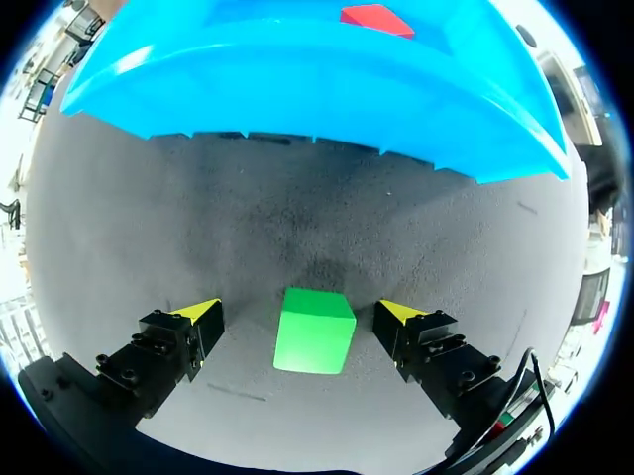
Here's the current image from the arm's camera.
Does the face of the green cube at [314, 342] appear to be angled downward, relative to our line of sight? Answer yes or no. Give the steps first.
Normal (right, down, forward): [0.05, 0.09, -0.99]
Result: yes
